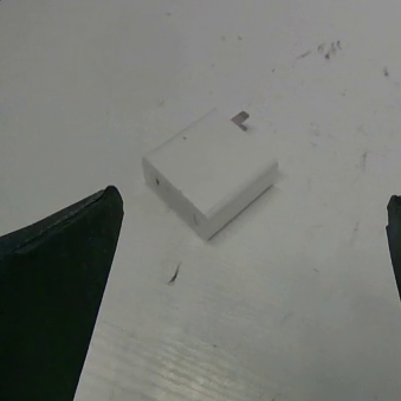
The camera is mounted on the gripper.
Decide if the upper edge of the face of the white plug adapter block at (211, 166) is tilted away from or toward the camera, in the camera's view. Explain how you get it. Normal (right, down, forward): (0.04, -0.49, -0.87)
Result: away
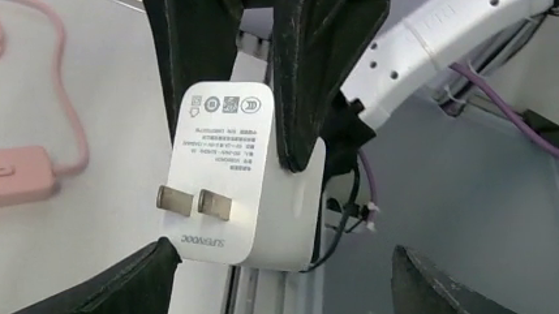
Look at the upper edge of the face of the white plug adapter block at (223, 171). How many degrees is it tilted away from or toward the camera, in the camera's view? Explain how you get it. Normal (right, down, forward): (-0.33, -0.25, -0.91)
Result: away by 15°
